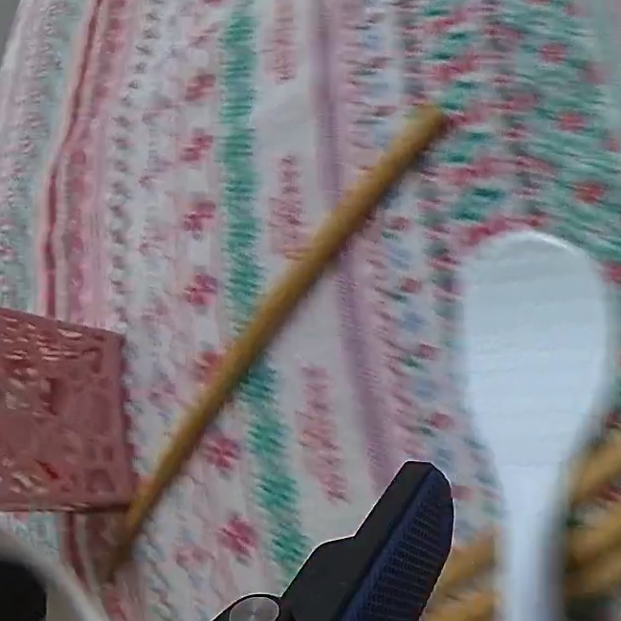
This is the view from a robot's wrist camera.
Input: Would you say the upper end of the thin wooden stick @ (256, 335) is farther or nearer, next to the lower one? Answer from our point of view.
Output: Nearer.
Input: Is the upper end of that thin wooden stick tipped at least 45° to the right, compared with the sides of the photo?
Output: Nope.
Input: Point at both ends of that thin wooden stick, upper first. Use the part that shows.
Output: (439, 110) and (104, 576)
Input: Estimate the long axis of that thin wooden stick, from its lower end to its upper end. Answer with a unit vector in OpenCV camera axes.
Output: (0.59, -0.71, -0.39)
